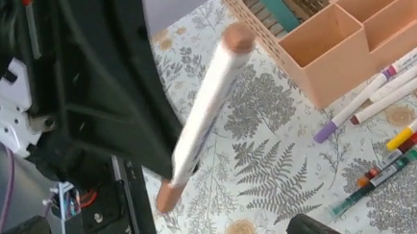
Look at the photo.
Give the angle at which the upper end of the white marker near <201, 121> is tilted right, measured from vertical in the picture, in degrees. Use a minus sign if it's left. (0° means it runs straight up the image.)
23
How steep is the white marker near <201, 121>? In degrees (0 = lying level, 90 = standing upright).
47°
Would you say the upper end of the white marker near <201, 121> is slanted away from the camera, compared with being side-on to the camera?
no
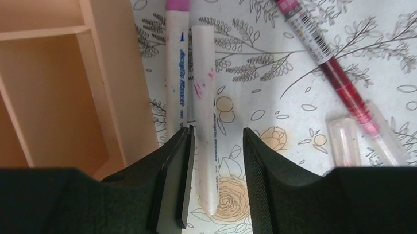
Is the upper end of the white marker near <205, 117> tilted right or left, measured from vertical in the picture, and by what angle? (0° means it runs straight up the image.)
left by 2°
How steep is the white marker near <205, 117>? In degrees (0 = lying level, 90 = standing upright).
2°
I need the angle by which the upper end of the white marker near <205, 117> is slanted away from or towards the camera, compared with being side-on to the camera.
towards by 24°
